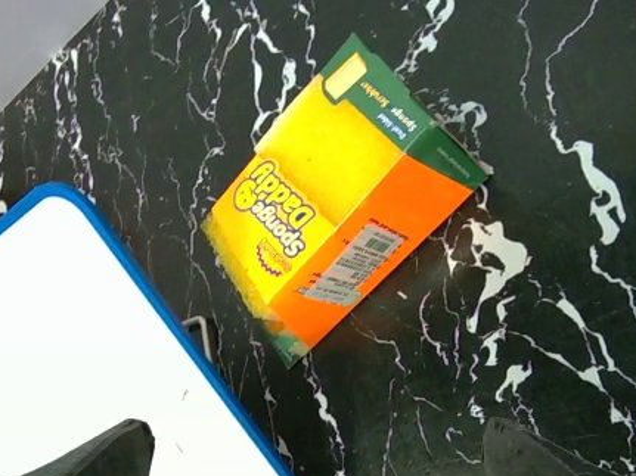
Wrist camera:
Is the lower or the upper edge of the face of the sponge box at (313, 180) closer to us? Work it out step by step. Normal (right, down, forward): [-0.57, -0.24, -0.78]
Result: Lower.
